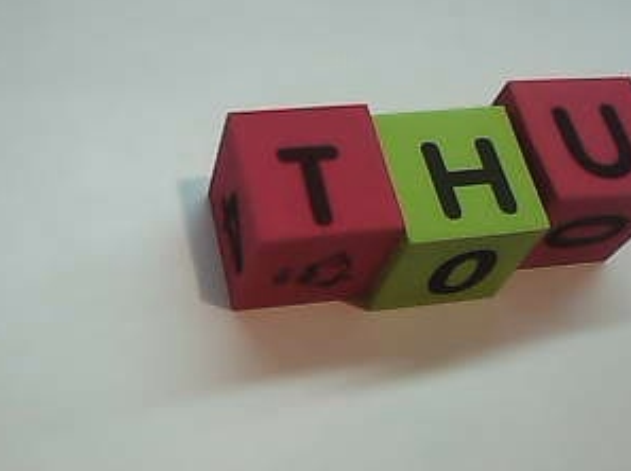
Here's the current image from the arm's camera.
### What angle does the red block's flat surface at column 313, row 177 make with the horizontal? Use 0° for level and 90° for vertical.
1 deg.

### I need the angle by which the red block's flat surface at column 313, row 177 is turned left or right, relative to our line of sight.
Right by 14 deg.

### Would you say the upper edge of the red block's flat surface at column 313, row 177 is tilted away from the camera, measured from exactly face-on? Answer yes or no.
Yes.

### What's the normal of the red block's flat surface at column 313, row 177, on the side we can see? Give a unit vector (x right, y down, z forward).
(0.20, -0.50, -0.84)

